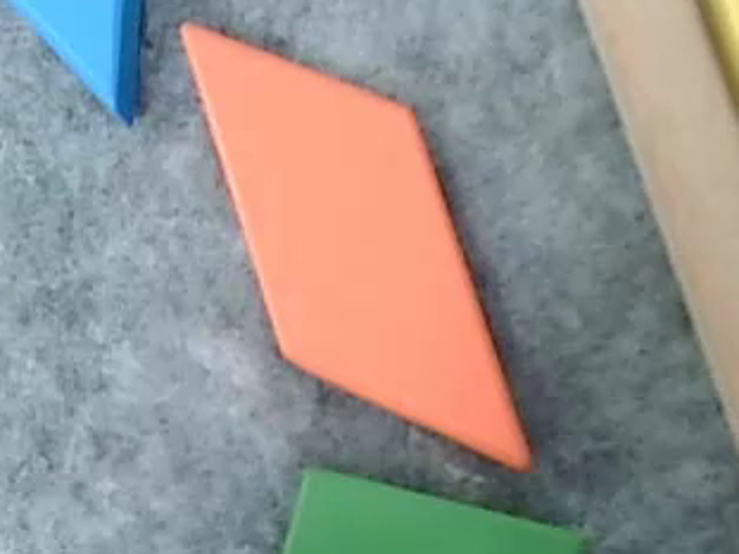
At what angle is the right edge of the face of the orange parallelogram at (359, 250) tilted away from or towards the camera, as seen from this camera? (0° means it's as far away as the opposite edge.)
towards by 11 degrees
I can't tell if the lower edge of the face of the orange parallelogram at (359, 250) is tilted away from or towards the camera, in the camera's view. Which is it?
towards
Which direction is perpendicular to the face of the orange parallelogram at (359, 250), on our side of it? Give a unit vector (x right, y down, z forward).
x=-0.17, y=-0.25, z=-0.95
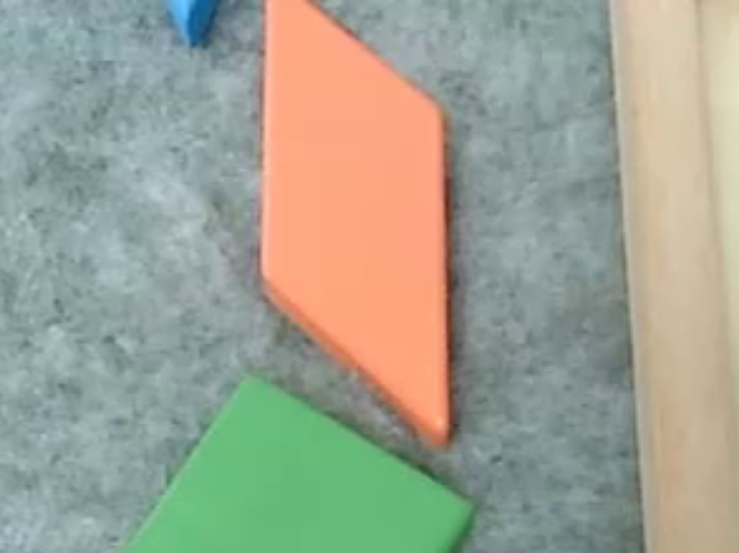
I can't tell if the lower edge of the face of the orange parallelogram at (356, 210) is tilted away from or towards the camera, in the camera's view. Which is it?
towards
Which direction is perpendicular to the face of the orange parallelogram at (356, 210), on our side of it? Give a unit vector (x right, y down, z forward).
x=-0.04, y=-0.47, z=-0.88
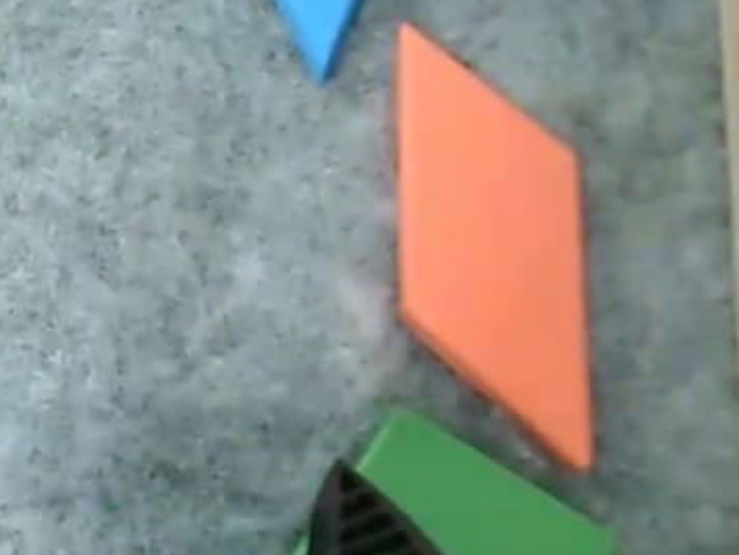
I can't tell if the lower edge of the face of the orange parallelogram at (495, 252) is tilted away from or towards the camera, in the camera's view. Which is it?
towards
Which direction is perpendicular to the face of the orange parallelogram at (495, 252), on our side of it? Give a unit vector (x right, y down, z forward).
x=0.06, y=-0.26, z=-0.96
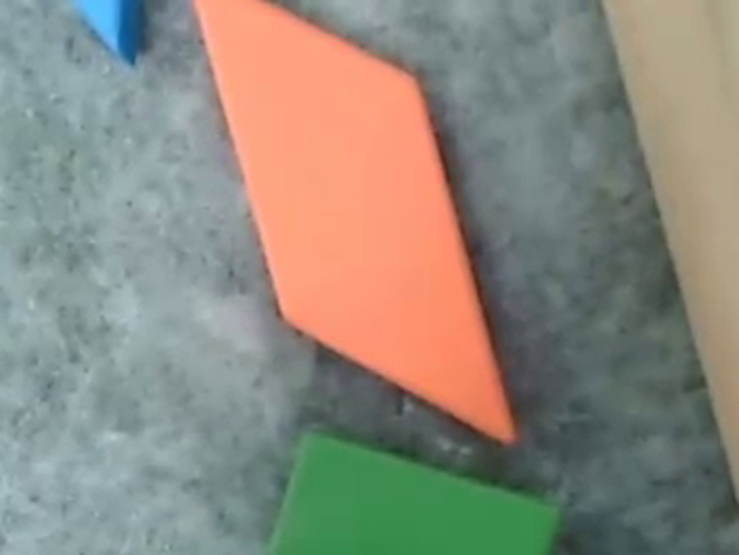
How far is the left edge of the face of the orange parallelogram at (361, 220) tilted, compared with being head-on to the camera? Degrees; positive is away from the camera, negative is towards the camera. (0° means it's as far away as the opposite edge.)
9
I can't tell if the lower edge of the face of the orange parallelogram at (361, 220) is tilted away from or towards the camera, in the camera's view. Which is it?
towards
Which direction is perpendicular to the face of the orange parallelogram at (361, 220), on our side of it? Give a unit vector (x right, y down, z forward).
x=-0.14, y=-0.12, z=-0.98
